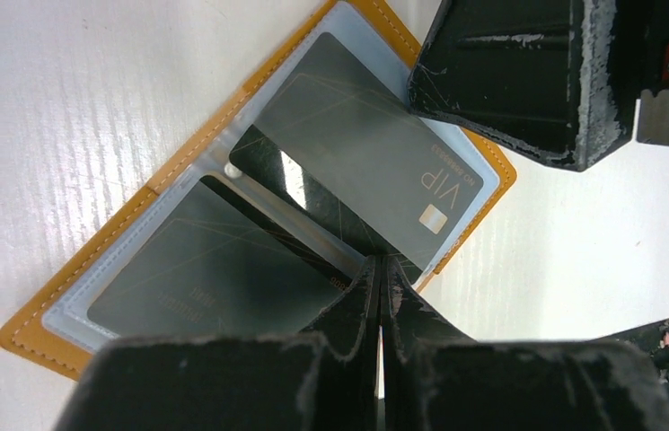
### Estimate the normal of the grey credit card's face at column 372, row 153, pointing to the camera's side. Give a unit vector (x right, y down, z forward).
[0.24, 0.13, -0.96]

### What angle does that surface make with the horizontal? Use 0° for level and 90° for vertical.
1 degree.

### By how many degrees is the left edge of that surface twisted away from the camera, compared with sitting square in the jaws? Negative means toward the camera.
-22

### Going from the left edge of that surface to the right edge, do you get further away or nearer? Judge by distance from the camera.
Further away.

